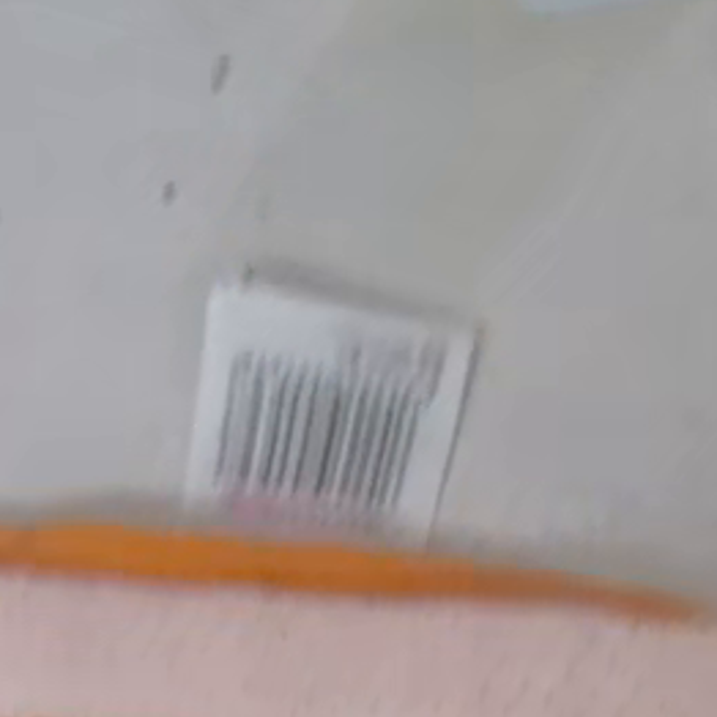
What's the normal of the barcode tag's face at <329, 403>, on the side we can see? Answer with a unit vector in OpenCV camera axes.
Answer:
x=-0.27, y=-0.43, z=-0.86
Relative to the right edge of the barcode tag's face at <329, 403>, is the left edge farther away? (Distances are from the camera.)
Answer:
yes
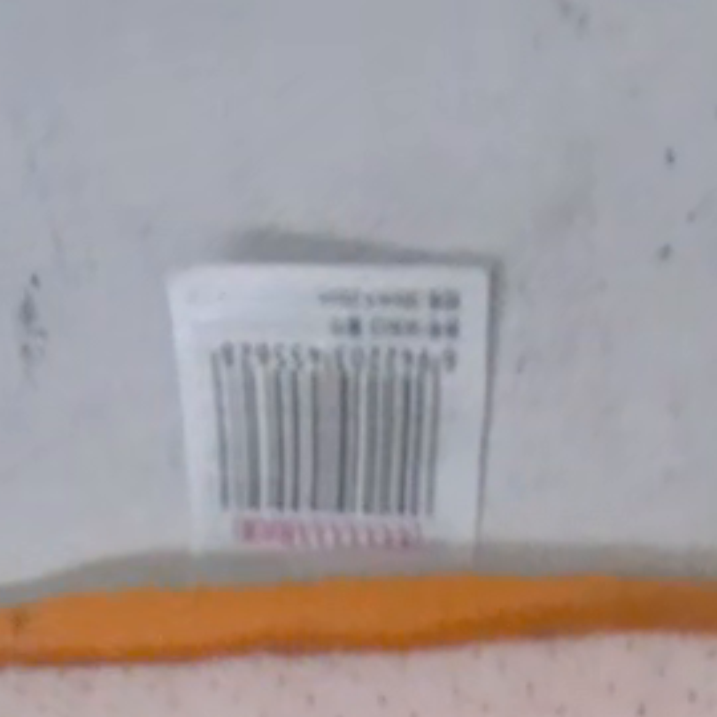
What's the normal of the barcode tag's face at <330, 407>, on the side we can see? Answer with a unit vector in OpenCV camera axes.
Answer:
x=-0.46, y=-0.32, z=-0.83
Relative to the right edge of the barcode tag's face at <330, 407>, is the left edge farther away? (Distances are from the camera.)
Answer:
yes
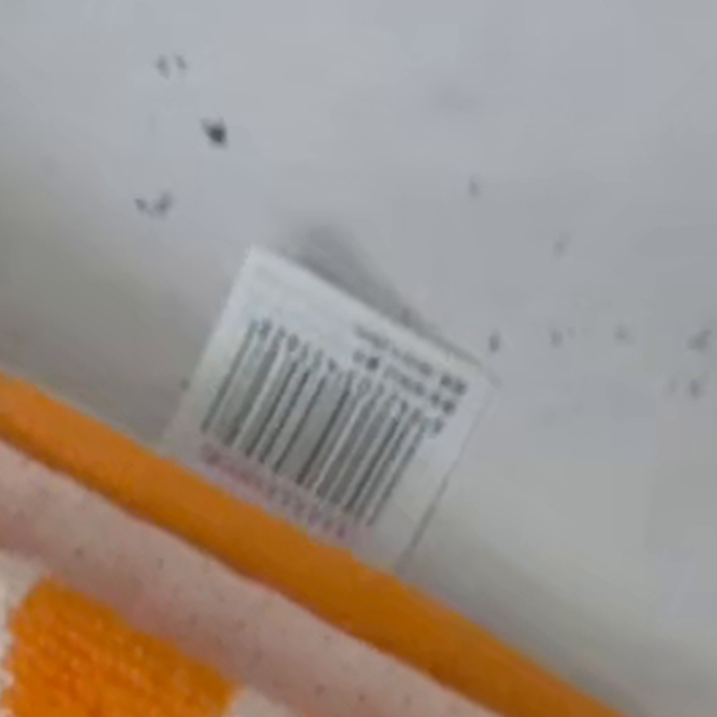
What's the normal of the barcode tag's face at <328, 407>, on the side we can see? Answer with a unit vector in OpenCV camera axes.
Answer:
x=-0.26, y=-0.40, z=-0.88
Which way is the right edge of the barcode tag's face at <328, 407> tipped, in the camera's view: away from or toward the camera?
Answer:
toward
